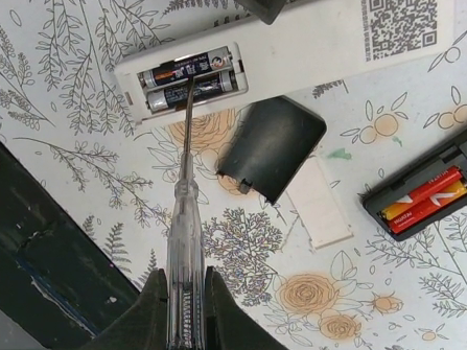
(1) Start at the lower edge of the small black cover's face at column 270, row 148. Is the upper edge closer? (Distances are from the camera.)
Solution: yes
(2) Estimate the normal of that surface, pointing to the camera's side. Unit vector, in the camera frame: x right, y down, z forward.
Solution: x=-0.19, y=0.49, z=-0.85
